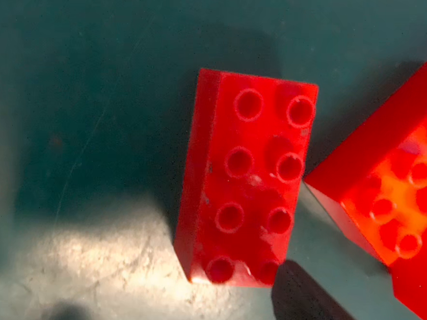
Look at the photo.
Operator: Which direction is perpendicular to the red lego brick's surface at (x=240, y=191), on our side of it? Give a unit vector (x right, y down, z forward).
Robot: [0.34, 0.27, -0.90]
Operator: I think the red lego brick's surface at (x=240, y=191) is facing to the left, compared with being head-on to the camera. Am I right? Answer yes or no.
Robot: No
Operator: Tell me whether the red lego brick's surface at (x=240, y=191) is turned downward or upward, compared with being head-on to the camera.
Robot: Down
